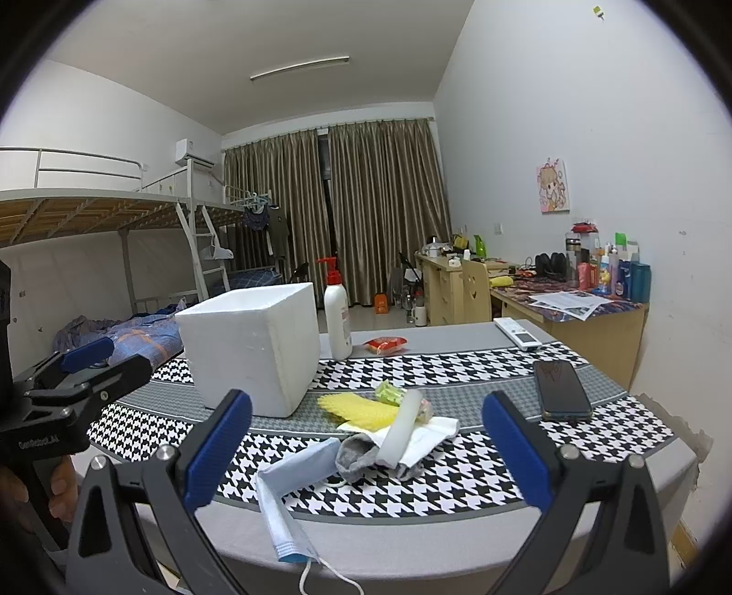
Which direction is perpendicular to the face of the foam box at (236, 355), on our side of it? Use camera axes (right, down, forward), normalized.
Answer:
(-0.13, 0.22, -0.97)
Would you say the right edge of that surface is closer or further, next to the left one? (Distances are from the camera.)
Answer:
Closer
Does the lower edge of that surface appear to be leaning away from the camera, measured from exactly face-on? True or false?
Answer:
True
